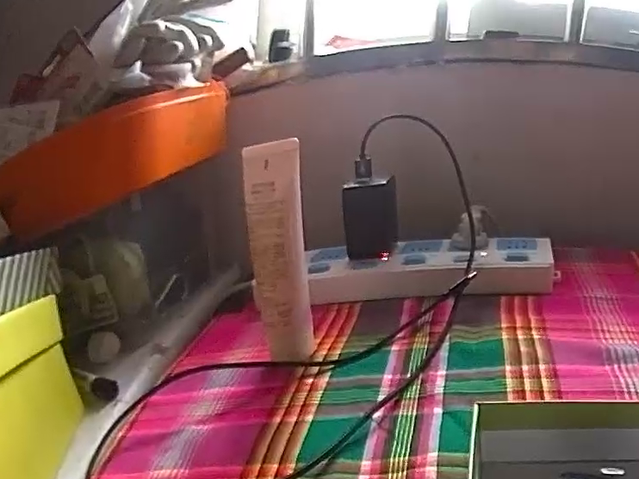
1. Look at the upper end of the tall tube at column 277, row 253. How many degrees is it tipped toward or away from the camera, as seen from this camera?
10° toward.
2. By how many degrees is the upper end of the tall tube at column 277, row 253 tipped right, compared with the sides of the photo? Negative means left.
-6
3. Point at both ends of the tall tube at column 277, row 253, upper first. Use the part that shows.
column 270, row 141 and column 293, row 364
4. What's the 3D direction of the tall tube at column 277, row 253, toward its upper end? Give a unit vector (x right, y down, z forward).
(-0.13, -0.98, -0.16)
